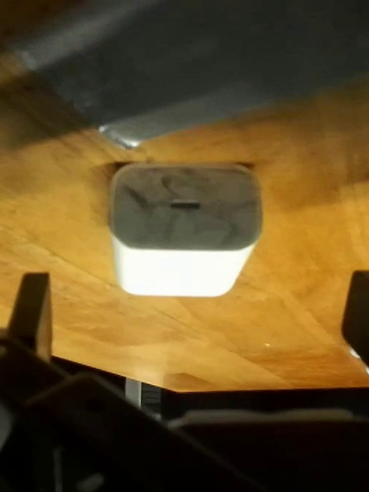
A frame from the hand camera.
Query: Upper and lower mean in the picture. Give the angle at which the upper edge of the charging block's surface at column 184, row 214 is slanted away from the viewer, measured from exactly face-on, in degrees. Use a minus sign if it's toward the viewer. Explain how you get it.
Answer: Normal (right, down, forward): (0.05, -0.47, -0.88)
Result: 31
